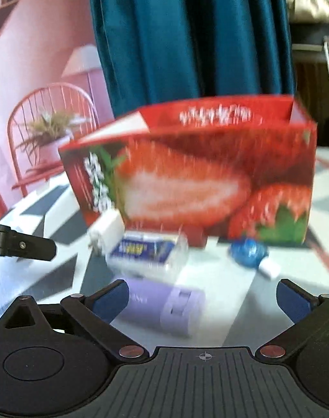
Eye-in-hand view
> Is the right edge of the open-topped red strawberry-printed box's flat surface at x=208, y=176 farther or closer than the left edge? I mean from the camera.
closer
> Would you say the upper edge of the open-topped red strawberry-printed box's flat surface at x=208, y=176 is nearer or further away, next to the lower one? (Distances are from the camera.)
nearer
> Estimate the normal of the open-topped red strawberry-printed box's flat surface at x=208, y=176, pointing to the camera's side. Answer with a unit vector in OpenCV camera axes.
x=-0.40, y=0.53, z=-0.75
